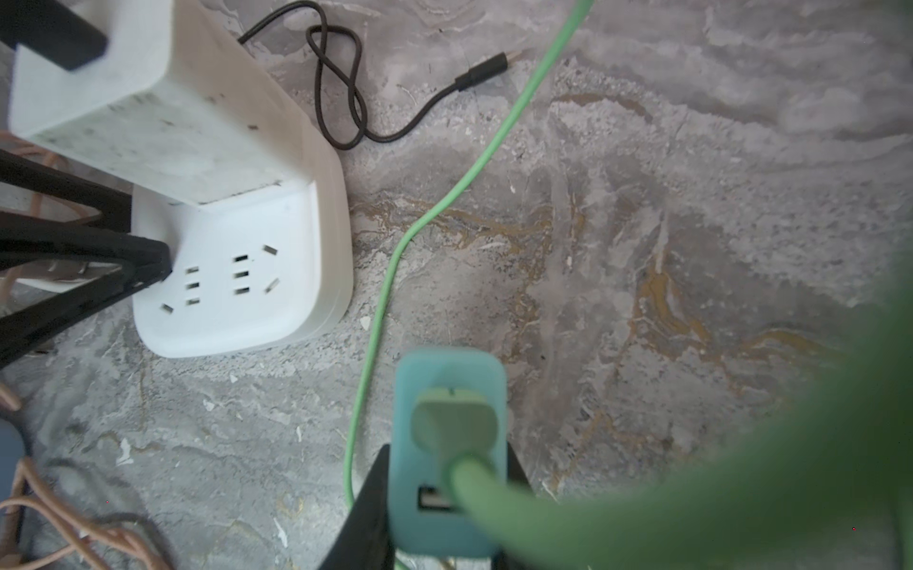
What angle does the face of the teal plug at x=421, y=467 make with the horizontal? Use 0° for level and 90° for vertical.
10°
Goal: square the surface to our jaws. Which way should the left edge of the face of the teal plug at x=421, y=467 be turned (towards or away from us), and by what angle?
turn it towards us by 4°
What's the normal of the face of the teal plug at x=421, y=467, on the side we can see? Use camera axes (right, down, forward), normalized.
x=0.01, y=-0.15, z=-0.99
